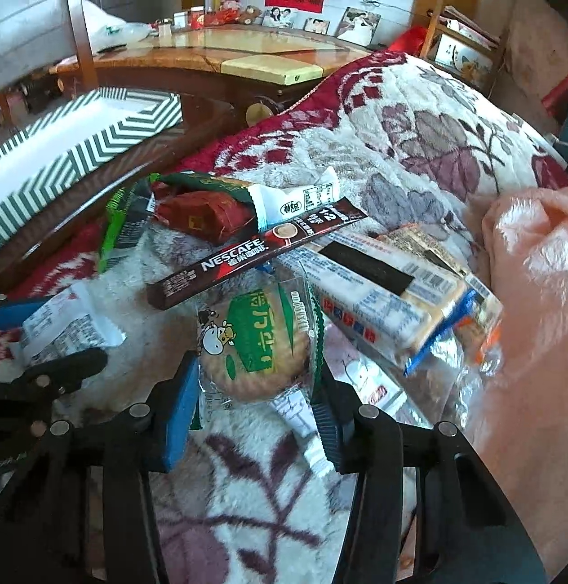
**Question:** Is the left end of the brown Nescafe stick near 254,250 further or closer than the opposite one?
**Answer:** Closer.

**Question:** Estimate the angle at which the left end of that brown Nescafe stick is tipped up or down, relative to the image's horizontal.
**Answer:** Down by 25°.

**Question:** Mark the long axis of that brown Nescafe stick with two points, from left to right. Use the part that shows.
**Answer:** 148,301 and 362,204

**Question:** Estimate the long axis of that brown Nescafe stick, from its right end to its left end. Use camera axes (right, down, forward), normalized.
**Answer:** x=-0.87, y=0.43, z=-0.22

